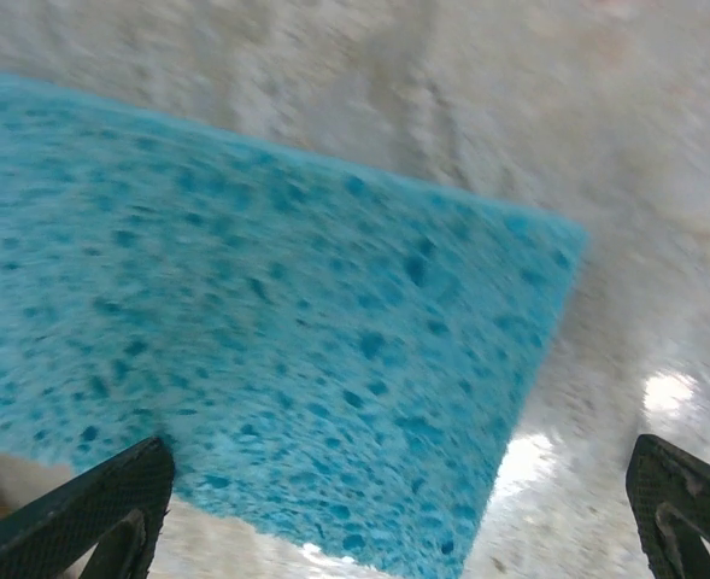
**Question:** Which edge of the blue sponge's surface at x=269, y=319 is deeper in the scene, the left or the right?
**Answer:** Left.

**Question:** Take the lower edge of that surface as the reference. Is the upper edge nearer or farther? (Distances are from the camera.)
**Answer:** Nearer.

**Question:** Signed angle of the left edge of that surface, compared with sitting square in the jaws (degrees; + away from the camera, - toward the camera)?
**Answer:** 4

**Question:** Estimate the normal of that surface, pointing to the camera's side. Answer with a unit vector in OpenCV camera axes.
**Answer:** x=-0.16, y=0.22, z=-0.96

